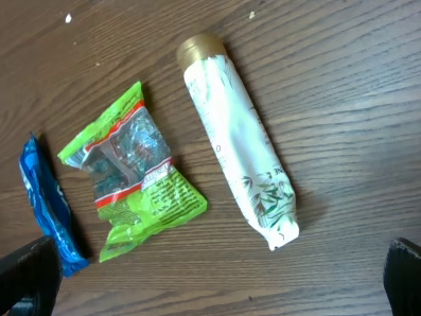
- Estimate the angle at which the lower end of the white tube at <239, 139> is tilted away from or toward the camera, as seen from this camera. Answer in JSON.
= {"direction": "toward", "degrees": 8}
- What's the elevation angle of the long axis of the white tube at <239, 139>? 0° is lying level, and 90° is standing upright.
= 0°
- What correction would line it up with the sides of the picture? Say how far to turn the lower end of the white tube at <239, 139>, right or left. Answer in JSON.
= {"turn": "left", "degrees": 23}
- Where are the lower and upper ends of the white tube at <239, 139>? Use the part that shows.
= <284, 245> and <195, 36>
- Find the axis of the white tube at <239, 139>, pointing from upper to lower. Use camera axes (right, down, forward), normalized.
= x=0.38, y=0.92, z=-0.11
